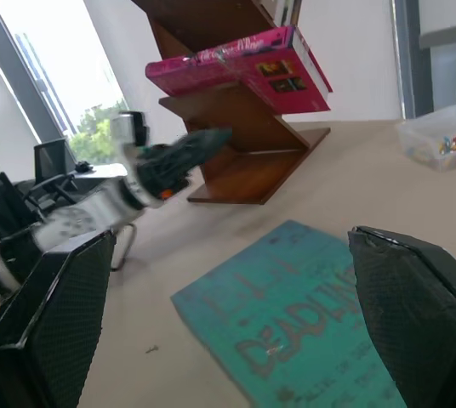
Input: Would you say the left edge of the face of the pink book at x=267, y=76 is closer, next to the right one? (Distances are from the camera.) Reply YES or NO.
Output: NO
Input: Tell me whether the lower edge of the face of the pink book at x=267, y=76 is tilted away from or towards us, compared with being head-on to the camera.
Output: away
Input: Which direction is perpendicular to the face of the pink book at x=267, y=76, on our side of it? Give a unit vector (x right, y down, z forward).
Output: [-0.19, 0.96, -0.23]
